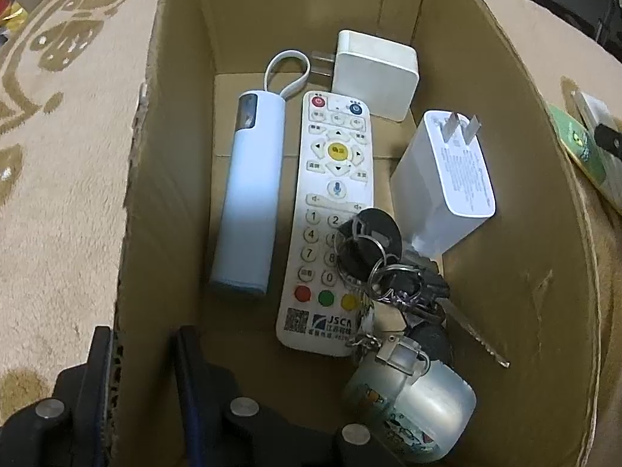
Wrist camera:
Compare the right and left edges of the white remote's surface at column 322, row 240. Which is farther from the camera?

the right edge

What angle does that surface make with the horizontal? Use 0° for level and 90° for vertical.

6 degrees

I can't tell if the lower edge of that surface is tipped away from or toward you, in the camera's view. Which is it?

toward me

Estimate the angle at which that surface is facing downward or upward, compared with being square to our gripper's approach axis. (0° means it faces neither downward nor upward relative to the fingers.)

35 degrees upward

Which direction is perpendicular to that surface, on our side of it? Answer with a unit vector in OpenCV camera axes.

(0.12, -0.35, -0.93)

